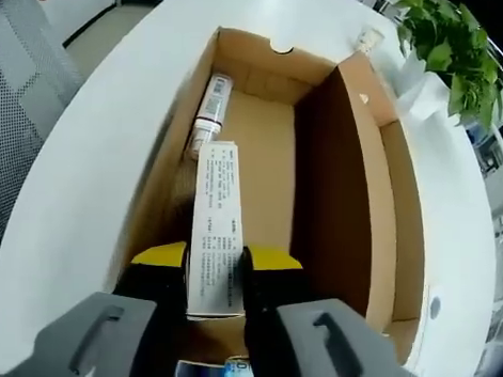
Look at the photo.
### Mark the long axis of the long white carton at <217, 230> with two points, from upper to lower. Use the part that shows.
<220, 142> and <213, 316>

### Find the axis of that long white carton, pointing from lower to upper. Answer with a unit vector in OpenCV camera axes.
[-0.07, -0.83, 0.55]

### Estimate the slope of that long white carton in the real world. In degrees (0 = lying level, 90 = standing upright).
11 degrees.

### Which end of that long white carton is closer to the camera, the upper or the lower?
The lower end.

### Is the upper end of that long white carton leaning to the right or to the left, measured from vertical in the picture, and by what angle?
To the right by 2 degrees.

